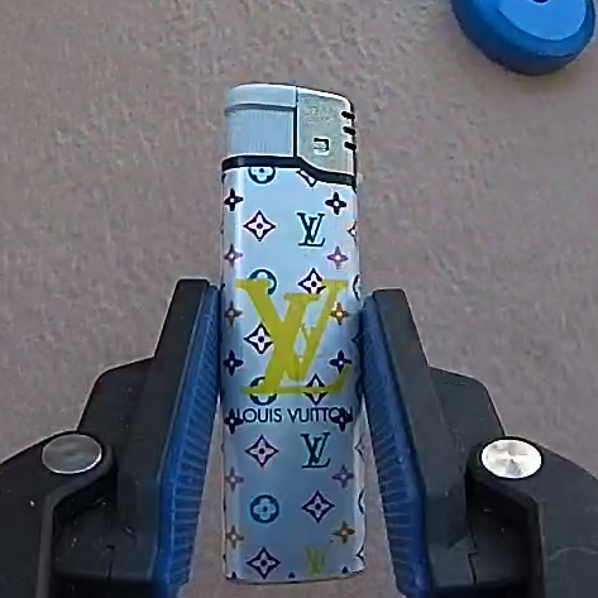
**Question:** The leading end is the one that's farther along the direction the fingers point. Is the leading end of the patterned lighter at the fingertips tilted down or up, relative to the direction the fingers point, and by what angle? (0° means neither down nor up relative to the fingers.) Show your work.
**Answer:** Ends: upper <292, 85>; lower <290, 583>
Axis, lower to upper (right, down, forward): [0.00, -0.99, 0.11]
Fingers: [-0.02, -0.50, 0.87]
Result: 54° up

